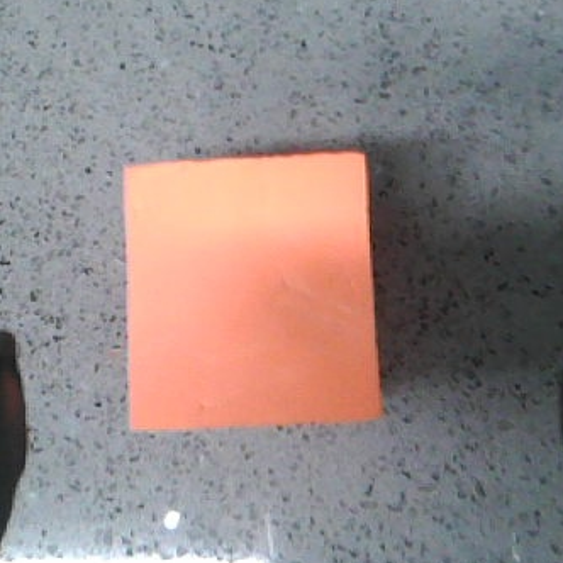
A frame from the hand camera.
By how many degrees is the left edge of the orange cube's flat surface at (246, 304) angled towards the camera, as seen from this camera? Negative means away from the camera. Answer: -4
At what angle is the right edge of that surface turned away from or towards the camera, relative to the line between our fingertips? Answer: Away from the camera by 1°.
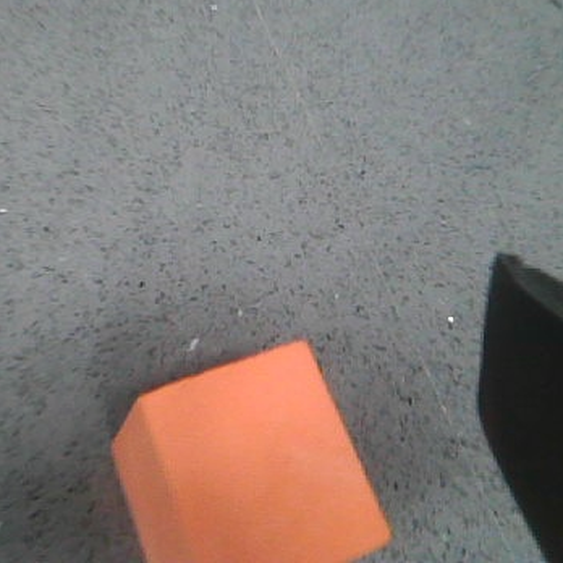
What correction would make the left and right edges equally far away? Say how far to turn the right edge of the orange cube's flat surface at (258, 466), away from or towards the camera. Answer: Turn it towards the camera by 17°.
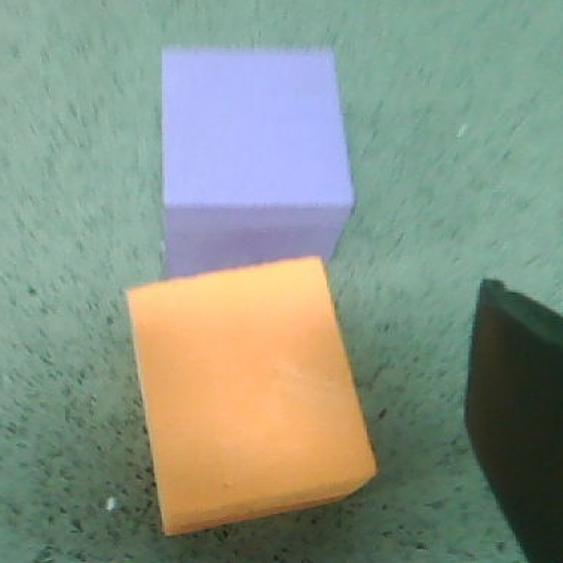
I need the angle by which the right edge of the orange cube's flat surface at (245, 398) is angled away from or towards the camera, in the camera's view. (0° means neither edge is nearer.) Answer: Away from the camera by 5°.
